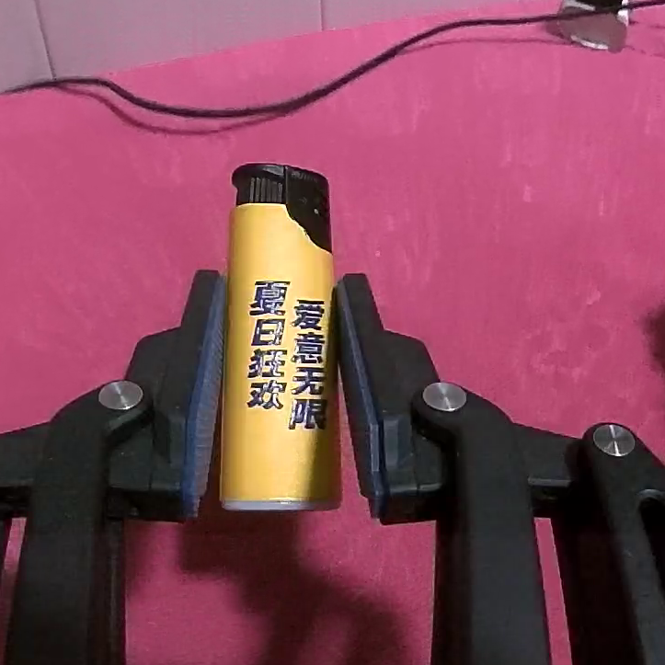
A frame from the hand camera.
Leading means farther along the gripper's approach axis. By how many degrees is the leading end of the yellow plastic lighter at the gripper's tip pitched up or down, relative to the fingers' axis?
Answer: 40° up
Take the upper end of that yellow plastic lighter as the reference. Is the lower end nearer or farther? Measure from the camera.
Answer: nearer
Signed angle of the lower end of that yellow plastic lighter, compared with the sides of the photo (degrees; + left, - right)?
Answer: -1
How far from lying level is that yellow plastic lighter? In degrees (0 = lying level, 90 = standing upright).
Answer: 20°
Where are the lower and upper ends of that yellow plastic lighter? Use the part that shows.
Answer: (x=280, y=511) and (x=275, y=163)
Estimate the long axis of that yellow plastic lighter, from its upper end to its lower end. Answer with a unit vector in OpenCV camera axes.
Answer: [0.06, 0.95, -0.29]
